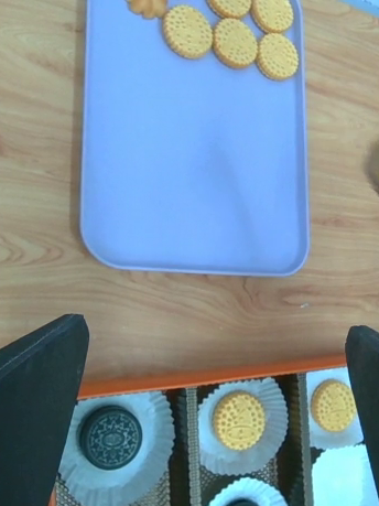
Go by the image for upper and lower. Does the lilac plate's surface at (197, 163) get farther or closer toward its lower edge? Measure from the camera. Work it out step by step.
Normal (right, down, forward): x=0.41, y=-0.13, z=-0.90
Result: closer
